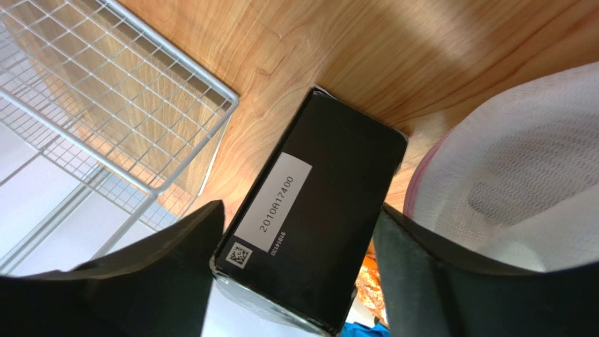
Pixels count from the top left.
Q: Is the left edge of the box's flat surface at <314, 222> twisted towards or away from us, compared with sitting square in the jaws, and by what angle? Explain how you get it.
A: Normal (right, down, forward): [0.16, -0.38, -0.91]
Line between the fingertips: [1.00, -0.01, 0.00]
Result: towards by 10 degrees
